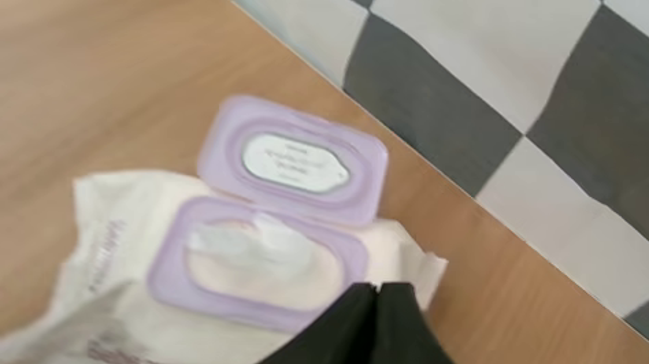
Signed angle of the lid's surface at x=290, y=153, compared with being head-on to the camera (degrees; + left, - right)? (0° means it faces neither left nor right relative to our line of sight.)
-9
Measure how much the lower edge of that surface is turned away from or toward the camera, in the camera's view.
toward by 29 degrees
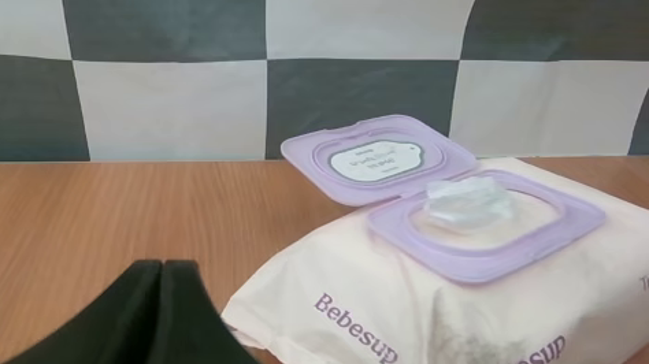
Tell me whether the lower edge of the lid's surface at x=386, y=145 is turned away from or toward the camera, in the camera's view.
toward
